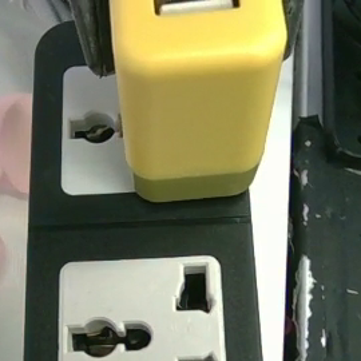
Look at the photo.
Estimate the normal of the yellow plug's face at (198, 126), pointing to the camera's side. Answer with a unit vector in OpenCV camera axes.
[0.06, 0.86, -0.51]
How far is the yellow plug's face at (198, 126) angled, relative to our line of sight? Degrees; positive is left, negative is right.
-7
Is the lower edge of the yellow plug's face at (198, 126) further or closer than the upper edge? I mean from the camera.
Further.
